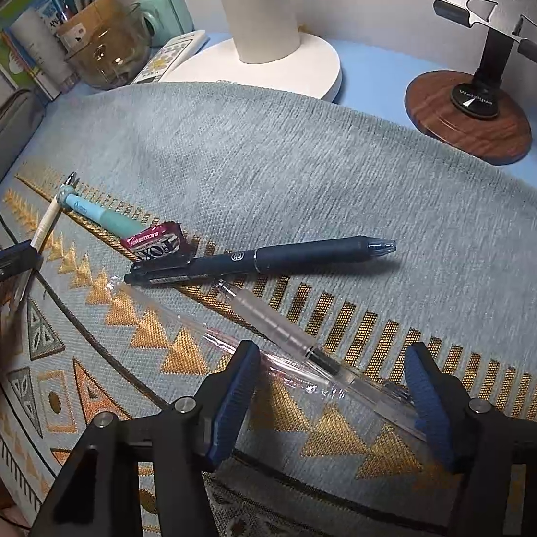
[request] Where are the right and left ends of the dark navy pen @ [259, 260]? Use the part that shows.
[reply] [395, 244] and [124, 280]
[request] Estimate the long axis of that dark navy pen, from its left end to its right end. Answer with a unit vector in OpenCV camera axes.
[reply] [0.94, -0.11, -0.33]
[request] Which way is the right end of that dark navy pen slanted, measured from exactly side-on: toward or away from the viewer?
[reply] Toward the viewer
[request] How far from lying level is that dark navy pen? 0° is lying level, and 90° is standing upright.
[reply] 4 degrees
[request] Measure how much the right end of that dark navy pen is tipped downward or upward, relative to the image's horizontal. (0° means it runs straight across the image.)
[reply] Upward by 7 degrees
